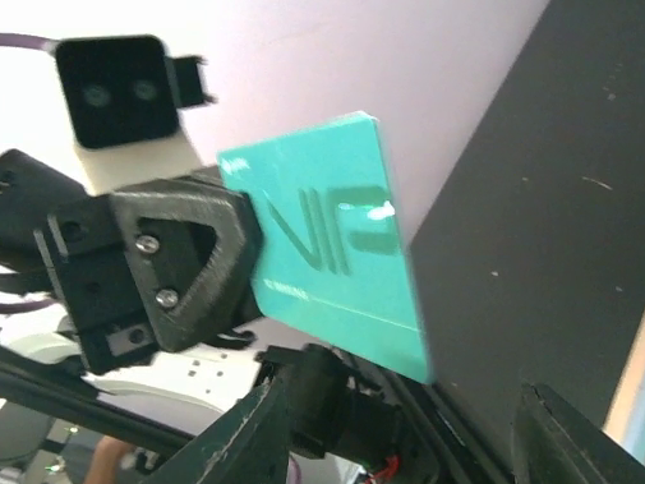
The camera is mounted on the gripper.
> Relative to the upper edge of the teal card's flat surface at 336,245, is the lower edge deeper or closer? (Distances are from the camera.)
Deeper.
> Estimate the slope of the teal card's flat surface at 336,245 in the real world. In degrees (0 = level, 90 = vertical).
48 degrees.
